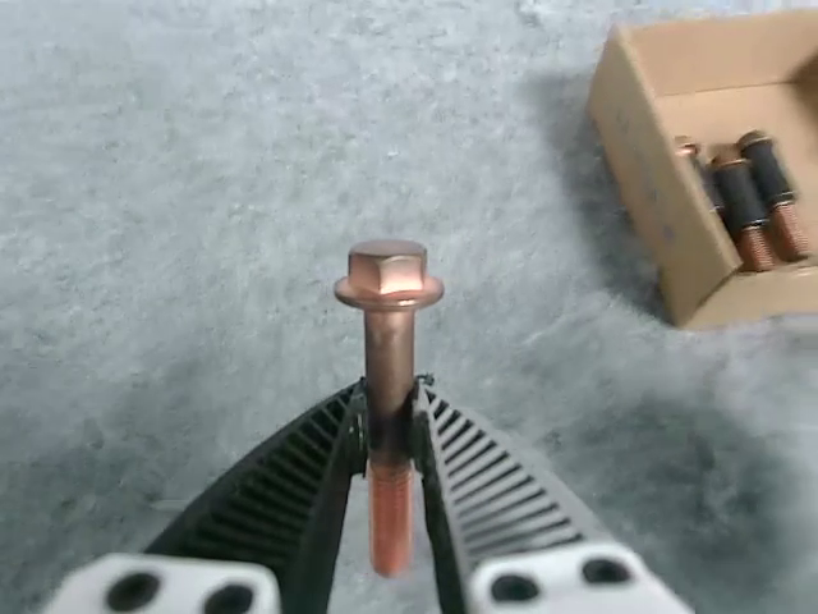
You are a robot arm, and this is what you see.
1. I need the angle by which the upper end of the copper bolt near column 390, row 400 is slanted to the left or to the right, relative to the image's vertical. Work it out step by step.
Ends: upper column 388, row 240; lower column 391, row 576
Result: 0°
